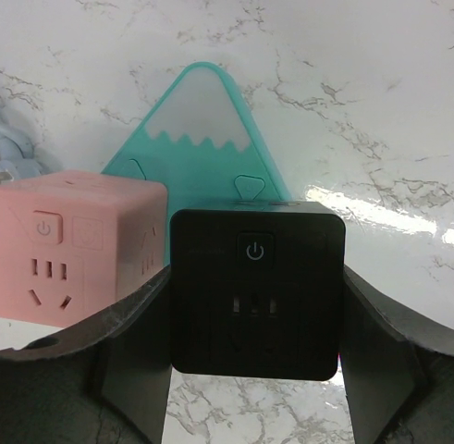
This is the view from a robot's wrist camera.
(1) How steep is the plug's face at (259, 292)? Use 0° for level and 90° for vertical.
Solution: 3°
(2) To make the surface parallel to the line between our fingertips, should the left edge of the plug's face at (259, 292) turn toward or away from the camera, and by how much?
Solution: 0°
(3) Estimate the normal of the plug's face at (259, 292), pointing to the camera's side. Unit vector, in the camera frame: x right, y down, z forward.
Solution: x=-0.09, y=0.04, z=-1.00
